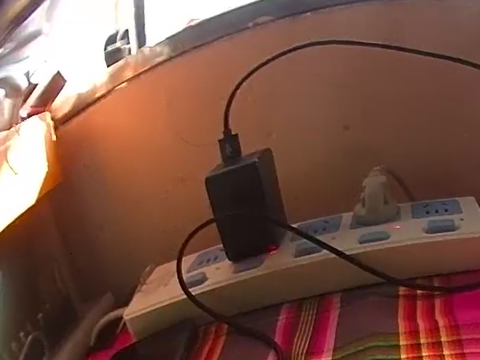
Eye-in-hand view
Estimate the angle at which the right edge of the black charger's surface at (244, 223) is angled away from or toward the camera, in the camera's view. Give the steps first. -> Normal (right, down, forward): (-0.15, 0.24, -0.96)
Result: Toward by 8 degrees.
